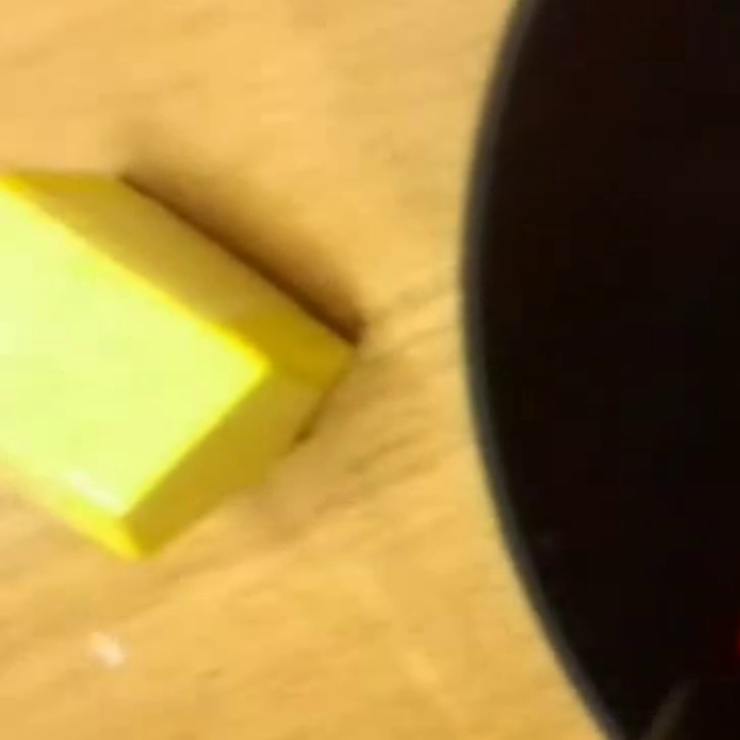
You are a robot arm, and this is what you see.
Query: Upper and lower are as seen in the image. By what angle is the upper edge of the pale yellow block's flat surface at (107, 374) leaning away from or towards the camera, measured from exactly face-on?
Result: Away from the camera by 3°
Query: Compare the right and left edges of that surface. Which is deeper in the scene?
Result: The left edge
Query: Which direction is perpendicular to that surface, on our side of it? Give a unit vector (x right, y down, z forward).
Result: [-0.20, -0.06, -0.98]
